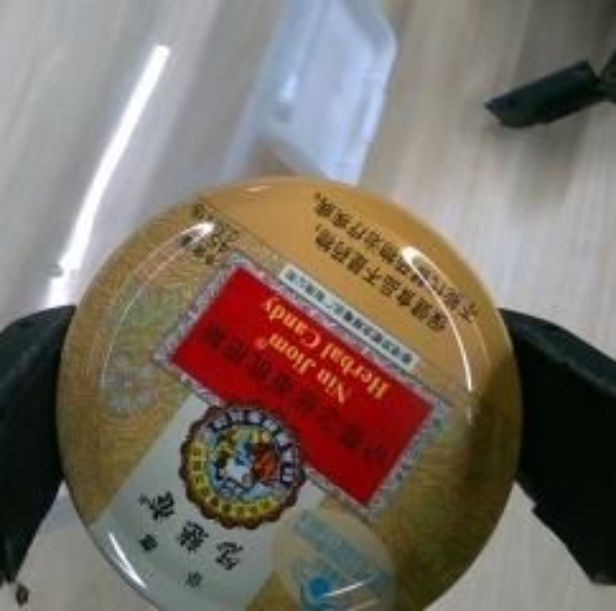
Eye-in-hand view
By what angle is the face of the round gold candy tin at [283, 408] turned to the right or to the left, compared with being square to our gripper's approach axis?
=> to the left by 1°
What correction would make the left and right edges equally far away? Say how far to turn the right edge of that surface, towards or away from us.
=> turn it towards us by 5°
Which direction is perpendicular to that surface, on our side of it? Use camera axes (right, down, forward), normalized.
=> x=0.13, y=-0.06, z=-0.99
